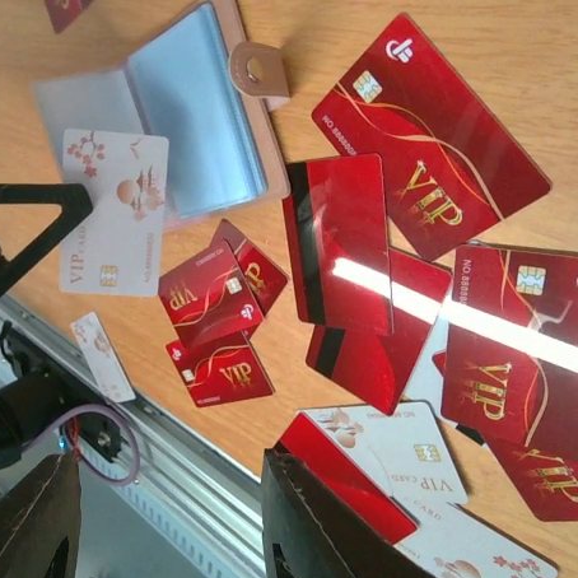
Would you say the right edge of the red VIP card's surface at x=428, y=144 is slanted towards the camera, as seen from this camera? yes
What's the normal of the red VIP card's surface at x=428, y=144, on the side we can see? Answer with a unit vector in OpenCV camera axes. x=-0.55, y=0.34, z=-0.76
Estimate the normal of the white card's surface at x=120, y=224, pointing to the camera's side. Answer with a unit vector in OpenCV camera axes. x=0.27, y=0.24, z=-0.93
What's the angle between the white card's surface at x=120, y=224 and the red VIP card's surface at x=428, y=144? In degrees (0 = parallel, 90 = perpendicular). 50 deg
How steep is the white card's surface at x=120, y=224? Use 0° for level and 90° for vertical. 50 deg
